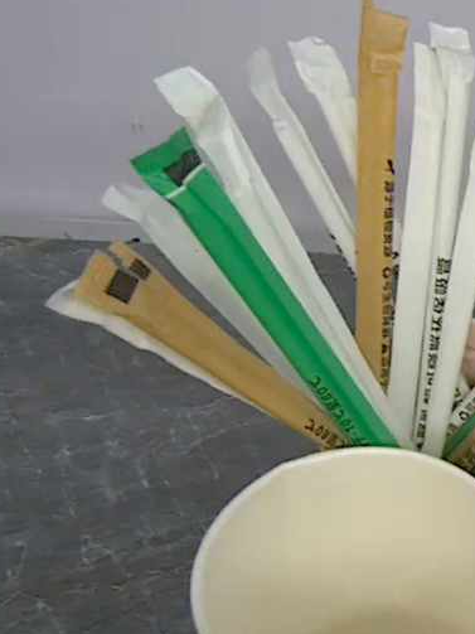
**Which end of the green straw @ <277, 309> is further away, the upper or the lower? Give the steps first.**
Ends: upper <157, 141>; lower <379, 452>
Axis, lower to upper (right, down, forward): x=-0.47, y=-0.70, z=-0.54
Result: lower

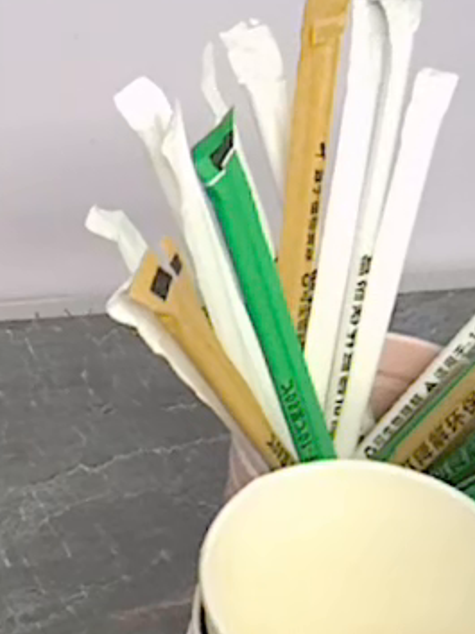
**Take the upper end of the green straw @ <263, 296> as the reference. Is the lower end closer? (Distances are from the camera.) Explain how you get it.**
Ends: lower <317, 462>; upper <207, 123>
Axis, upper to lower (right, down, forward): x=0.30, y=0.75, z=0.59
Result: no

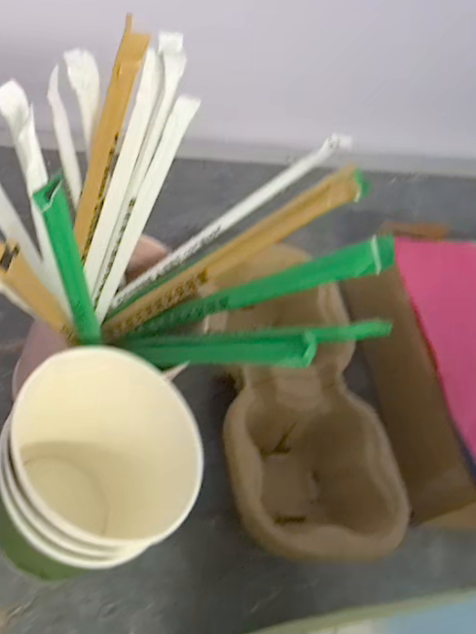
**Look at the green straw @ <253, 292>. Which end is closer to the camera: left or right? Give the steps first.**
Ends: right <395, 248>; left <131, 330>
Axis, left to right (right, down, forward): x=0.80, y=-0.22, z=-0.55
Result: right

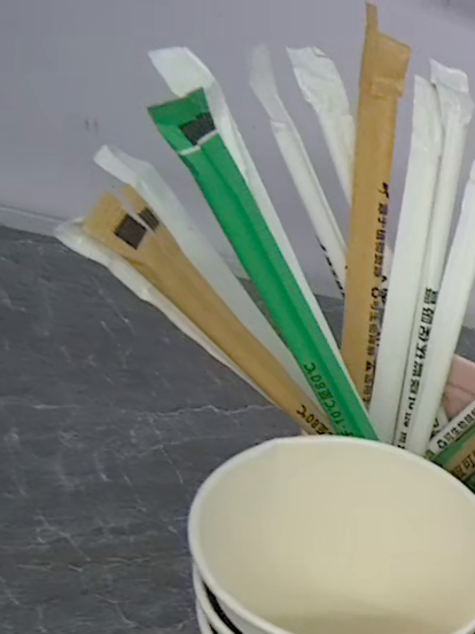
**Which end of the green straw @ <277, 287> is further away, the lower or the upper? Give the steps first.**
Ends: upper <172, 95>; lower <363, 442>
Axis, lower to upper (right, down, forward): x=-0.37, y=-0.78, z=-0.50
Result: lower

